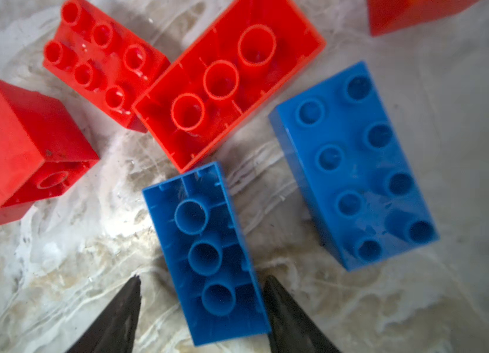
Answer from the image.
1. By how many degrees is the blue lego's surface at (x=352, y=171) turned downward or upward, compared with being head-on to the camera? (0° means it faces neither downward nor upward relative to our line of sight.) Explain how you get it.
Normal (right, down, forward): (0.06, 0.10, -0.99)
Result: Downward by 5 deg
